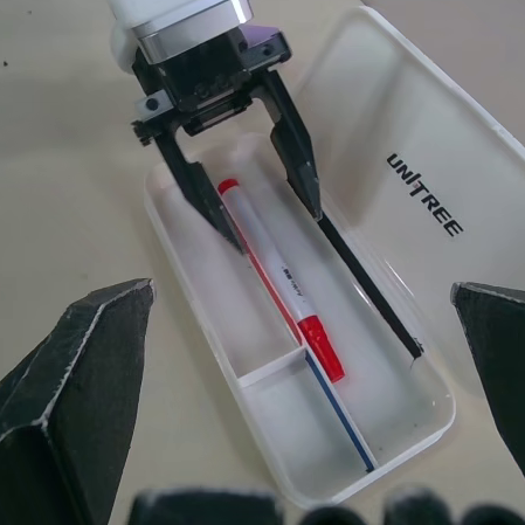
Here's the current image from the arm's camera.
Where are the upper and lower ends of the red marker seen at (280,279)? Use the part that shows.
(222,182) and (339,380)
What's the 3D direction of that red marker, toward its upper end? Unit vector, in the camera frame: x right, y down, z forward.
[-0.45, -0.78, 0.44]
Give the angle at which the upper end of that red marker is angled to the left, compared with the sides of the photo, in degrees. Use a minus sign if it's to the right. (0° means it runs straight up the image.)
30
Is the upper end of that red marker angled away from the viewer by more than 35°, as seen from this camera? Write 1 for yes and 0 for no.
0
